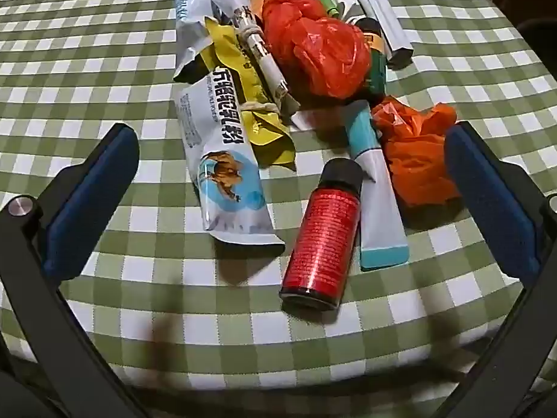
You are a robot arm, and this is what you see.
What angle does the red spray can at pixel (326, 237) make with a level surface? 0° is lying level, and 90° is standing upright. 5°.
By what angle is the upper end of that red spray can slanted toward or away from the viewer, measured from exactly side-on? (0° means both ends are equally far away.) Away by 26°.
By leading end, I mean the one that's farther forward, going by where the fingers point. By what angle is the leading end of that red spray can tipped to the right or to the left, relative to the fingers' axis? Right by 16°.
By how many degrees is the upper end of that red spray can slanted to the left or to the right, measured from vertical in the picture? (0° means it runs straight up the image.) Right by 14°.
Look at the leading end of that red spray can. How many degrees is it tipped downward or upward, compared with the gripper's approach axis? Up by 17°.
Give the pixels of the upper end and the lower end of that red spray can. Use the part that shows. (344, 158) and (306, 315)
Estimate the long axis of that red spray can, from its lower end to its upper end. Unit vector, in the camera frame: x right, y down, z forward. (0.28, -0.84, 0.46)
